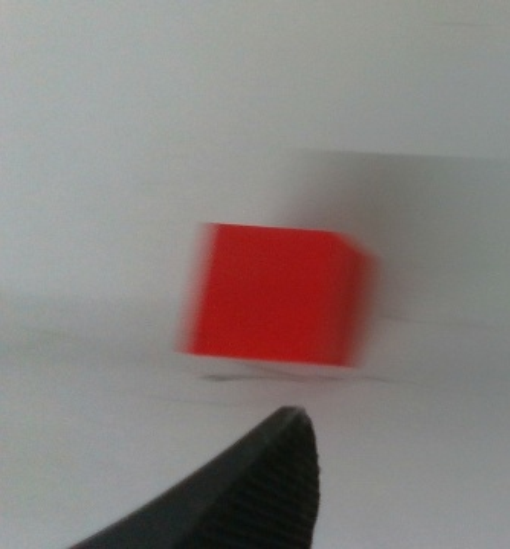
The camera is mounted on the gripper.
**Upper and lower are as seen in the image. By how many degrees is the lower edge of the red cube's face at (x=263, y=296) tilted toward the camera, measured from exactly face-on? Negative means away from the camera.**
4

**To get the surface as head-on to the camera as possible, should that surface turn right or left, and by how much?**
turn it 18 deg right

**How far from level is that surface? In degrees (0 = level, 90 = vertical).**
6 deg

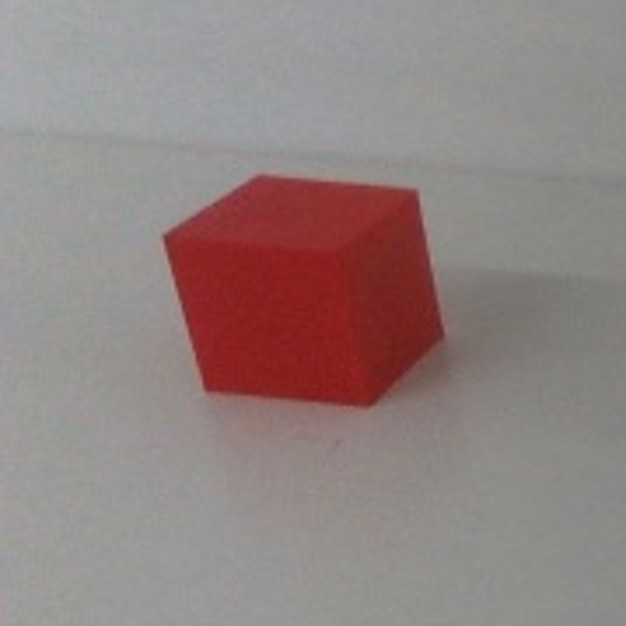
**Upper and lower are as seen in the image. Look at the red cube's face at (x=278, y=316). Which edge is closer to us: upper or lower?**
upper

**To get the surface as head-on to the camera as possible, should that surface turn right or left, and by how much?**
turn it 31 deg right

